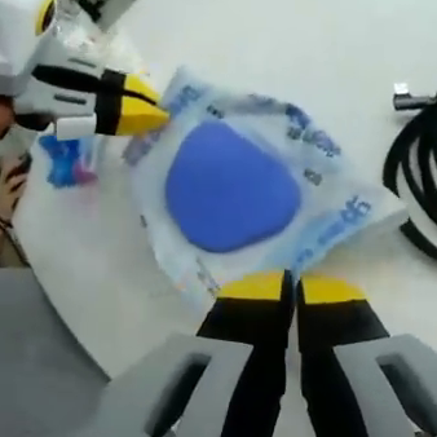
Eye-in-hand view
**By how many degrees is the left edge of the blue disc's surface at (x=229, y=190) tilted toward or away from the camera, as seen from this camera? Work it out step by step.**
Normal (right, down, forward): (-0.55, -0.30, -0.78)
Result: 34 degrees away

